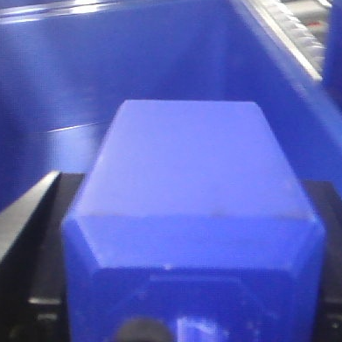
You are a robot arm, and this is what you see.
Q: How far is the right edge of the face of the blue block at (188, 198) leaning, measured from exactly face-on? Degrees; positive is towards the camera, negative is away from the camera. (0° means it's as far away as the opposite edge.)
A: -3
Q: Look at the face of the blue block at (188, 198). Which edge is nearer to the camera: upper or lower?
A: The lower edge
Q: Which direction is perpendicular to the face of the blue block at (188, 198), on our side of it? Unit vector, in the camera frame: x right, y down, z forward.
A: x=0.01, y=-0.85, z=-0.52
